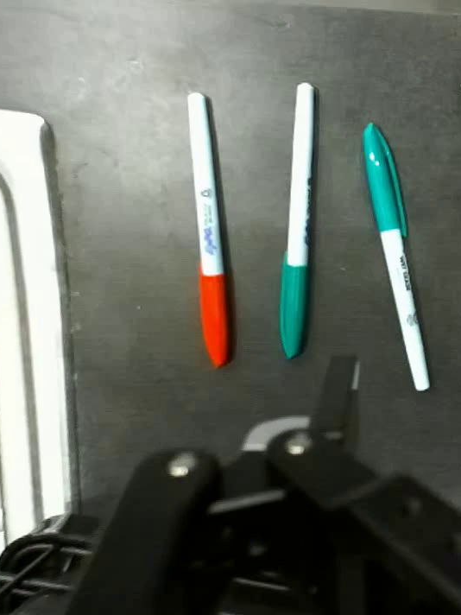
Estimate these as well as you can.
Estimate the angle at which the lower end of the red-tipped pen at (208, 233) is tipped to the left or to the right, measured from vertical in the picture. Right by 4 deg
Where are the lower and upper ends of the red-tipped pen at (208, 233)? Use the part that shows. (218, 366) and (198, 92)
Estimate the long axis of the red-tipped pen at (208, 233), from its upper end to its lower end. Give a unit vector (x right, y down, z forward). (0.06, 0.98, 0.18)
